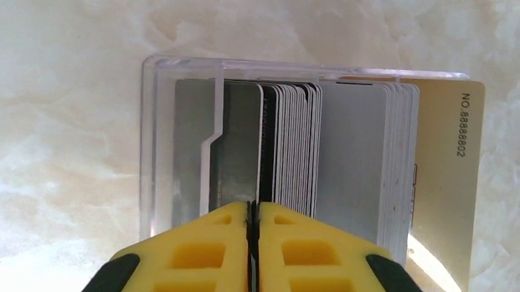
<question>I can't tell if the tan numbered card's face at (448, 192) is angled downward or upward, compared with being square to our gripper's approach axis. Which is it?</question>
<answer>Upward</answer>
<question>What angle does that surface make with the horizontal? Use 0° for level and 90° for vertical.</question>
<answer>50°</answer>
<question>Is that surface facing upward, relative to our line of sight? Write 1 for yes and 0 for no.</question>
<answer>0</answer>
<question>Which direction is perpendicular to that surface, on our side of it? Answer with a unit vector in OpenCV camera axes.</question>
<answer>x=-0.40, y=0.15, z=-0.90</answer>
